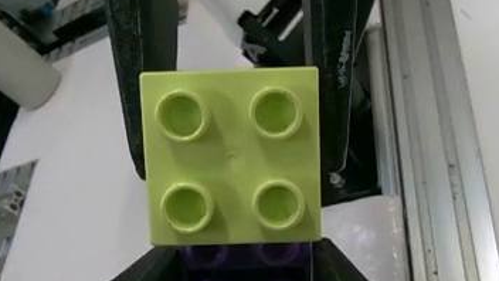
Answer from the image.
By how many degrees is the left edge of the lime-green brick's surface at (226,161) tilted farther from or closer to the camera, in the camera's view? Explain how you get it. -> Normal (right, down, forward): x=-0.03, y=0.12, z=-0.99
Result: Farther from the camera by 4°
